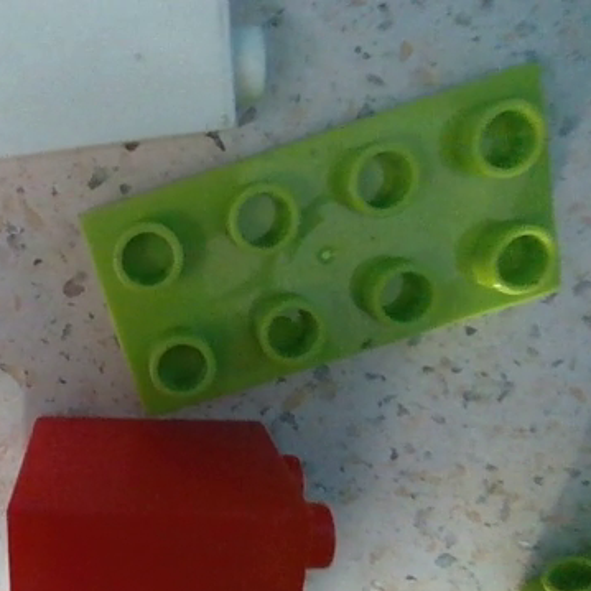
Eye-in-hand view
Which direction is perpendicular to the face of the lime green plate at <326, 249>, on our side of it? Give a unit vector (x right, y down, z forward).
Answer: [0.24, 0.13, -0.96]
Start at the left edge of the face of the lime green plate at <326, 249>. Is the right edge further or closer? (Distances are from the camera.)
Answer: Further.
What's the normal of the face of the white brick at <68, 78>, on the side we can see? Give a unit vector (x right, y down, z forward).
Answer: [0.25, 0.19, -0.95]
